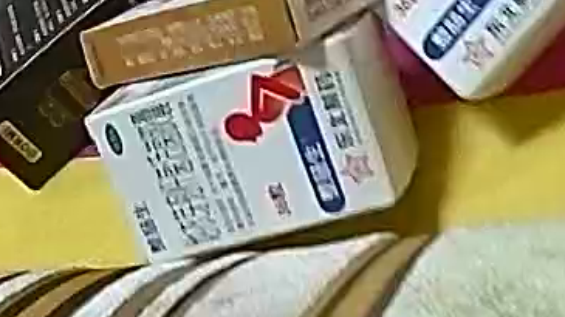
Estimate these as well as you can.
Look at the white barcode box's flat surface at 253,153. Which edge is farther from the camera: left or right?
Left
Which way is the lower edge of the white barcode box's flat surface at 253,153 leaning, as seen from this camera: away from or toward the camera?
Away
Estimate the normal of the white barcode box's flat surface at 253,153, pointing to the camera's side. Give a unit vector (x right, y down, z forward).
x=-0.24, y=0.39, z=-0.89
